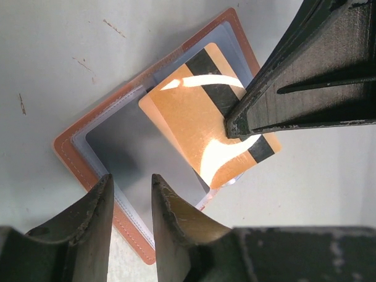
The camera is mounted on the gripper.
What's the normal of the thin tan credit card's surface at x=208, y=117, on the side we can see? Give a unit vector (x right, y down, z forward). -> x=0.16, y=0.37, z=-0.91
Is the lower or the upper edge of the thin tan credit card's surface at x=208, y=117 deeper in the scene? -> Lower
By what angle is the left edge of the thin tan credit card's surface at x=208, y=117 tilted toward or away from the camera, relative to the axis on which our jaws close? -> 1° away
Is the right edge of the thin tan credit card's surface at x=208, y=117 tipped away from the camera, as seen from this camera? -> Yes
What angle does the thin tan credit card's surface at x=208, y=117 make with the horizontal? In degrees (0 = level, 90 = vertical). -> 32°
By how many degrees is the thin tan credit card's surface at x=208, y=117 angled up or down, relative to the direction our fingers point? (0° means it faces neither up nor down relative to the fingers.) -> 27° up
